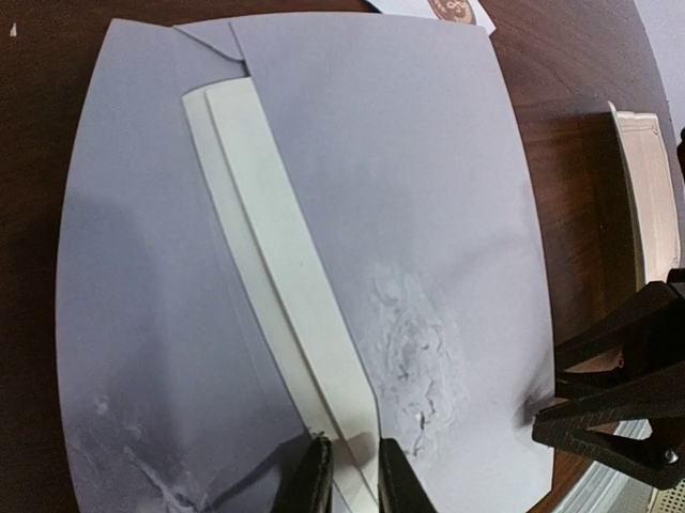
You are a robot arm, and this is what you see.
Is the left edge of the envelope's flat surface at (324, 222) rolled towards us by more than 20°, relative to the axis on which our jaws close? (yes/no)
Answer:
yes
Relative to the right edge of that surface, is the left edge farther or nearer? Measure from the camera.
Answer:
nearer
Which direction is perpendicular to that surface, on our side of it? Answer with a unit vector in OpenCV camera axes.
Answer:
(0.47, 0.01, -0.88)
